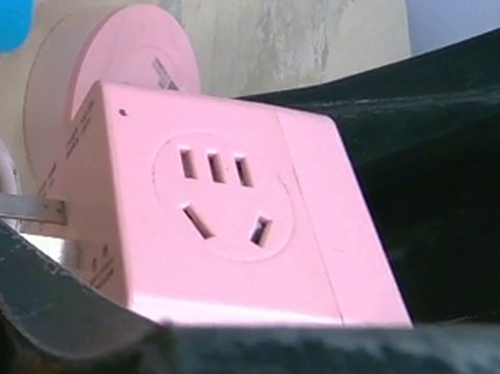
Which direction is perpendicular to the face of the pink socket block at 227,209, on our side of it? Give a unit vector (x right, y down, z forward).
x=0.46, y=-0.51, z=-0.73

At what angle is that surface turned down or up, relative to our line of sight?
Up by 33 degrees

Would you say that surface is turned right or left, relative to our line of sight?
Right

